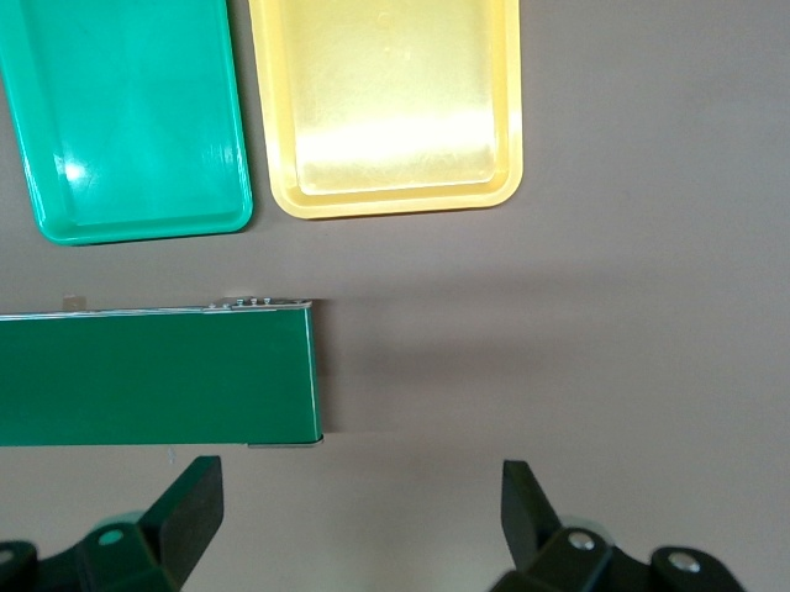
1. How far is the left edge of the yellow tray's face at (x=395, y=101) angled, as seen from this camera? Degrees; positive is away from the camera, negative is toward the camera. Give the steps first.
Normal (right, down, forward): [-0.08, 0.20, -0.98]
Result: 4
